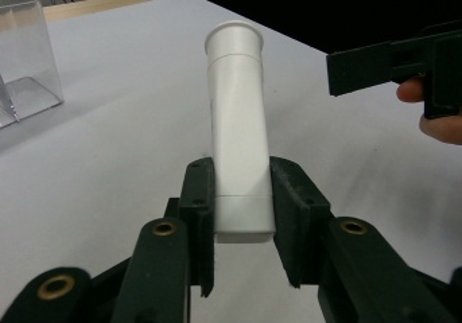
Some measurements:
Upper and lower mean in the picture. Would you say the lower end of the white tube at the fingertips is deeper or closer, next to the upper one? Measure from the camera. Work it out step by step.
Ends: lower [245, 242]; upper [233, 20]
Axis, upper to lower (right, down, forward): x=0.03, y=0.90, z=-0.42
Result: closer
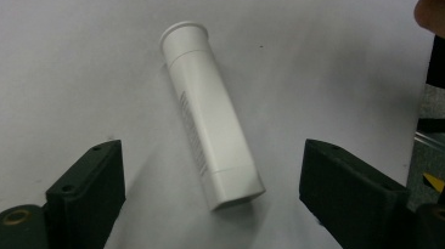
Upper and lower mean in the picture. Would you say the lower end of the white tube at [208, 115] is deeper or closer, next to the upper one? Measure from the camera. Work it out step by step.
Ends: lower [237, 203]; upper [176, 23]
Axis, upper to lower (right, down, forward): x=0.31, y=0.86, z=-0.40
Result: closer
